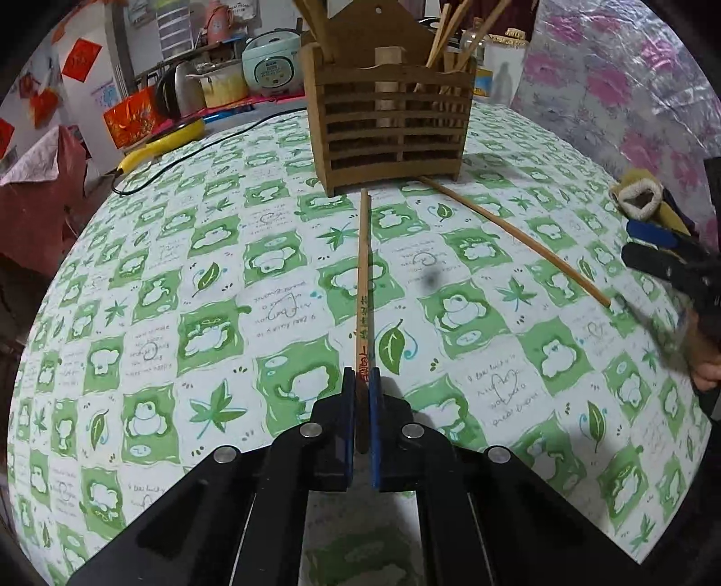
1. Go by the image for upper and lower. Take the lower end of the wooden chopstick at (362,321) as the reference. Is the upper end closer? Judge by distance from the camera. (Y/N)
N
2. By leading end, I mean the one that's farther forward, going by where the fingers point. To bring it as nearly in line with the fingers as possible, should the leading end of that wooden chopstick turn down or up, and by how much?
Turn it down by 37 degrees.
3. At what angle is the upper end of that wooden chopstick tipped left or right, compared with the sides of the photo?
0 degrees.
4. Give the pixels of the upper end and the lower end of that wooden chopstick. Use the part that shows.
(363,188) and (361,453)
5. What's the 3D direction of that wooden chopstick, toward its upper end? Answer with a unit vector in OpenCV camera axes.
[0.01, -0.76, 0.65]
